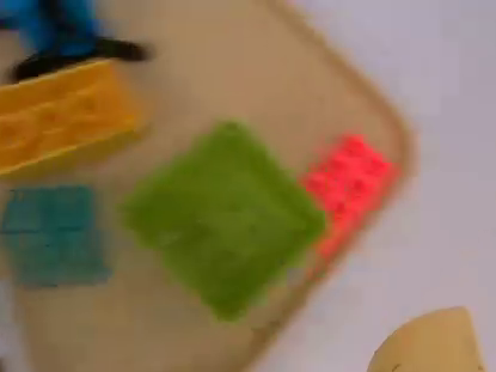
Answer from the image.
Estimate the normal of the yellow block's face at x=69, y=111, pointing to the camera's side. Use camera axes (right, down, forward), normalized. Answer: [0.08, -0.26, -0.96]
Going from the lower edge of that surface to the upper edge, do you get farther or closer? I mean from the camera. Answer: farther
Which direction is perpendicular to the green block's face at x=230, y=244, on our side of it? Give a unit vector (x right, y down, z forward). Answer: [-0.01, -0.22, -0.98]
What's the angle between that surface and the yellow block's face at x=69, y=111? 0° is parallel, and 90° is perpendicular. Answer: 5 deg
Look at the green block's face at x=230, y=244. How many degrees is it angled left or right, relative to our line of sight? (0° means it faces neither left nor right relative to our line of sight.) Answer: 3 deg left
